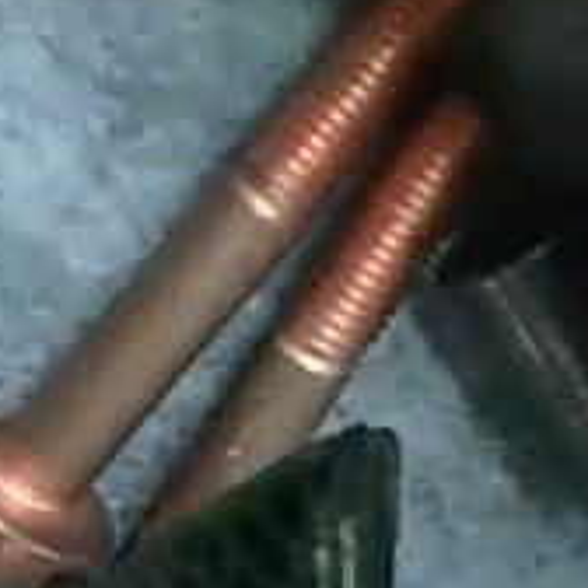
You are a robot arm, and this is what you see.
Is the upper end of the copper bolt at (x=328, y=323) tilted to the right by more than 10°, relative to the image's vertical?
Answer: yes
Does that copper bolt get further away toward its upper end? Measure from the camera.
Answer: no
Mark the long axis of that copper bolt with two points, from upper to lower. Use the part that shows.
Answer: (x=476, y=110) and (x=172, y=546)
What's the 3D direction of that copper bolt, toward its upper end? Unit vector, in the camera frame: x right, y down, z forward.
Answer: [0.56, -0.81, -0.19]
